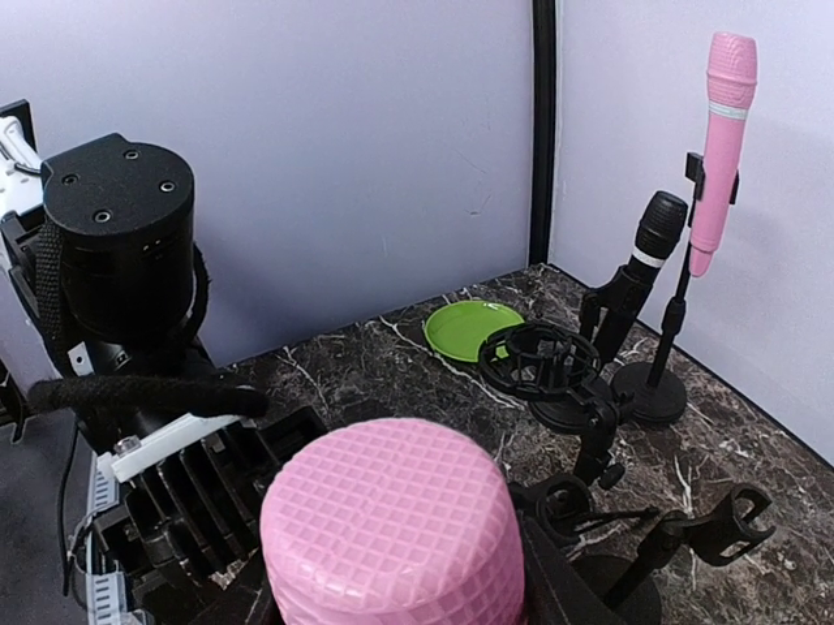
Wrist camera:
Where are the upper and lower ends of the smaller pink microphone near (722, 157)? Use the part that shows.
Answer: (735, 34) and (697, 277)
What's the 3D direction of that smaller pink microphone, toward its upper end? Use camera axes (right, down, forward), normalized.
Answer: x=-0.15, y=-0.76, z=-0.64
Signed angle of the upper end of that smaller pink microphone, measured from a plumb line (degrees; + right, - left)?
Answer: 0
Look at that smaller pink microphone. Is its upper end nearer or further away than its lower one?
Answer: nearer
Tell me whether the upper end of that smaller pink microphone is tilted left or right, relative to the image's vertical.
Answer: right
